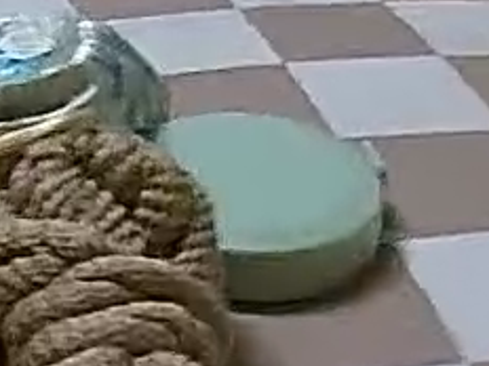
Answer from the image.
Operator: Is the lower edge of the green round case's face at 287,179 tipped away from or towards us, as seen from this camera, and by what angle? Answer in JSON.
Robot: {"direction": "towards", "degrees": 57}
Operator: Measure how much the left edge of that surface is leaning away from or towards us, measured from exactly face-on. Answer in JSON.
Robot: {"direction": "towards", "degrees": 4}
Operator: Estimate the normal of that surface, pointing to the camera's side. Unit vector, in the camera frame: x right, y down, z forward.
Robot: [0.02, -0.84, -0.54]
